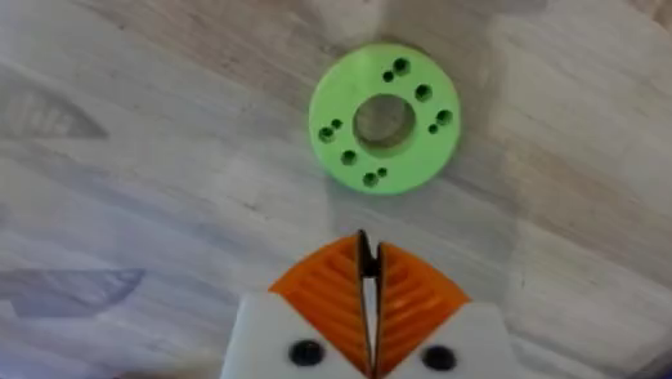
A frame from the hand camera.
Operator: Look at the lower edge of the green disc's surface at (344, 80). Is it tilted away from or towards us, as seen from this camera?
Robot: away
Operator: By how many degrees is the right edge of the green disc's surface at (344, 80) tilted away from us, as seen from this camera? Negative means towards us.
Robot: -1
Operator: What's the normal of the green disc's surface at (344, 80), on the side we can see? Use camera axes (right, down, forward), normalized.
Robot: [-0.03, 0.41, -0.91]
